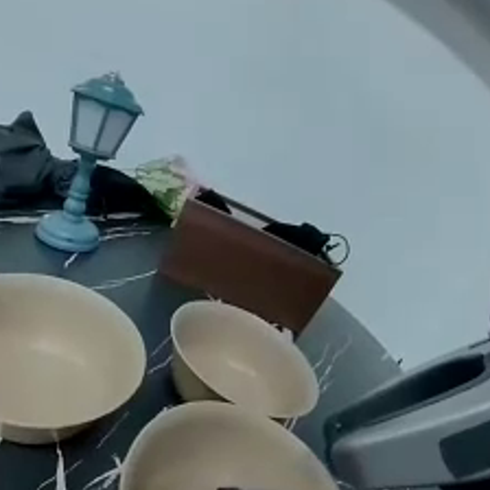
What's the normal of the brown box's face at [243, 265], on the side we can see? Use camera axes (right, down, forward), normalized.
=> (0.05, 0.29, -0.96)
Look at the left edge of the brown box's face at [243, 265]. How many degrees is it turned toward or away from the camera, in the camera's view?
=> 3° toward
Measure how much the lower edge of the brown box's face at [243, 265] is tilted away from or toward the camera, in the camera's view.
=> 20° away
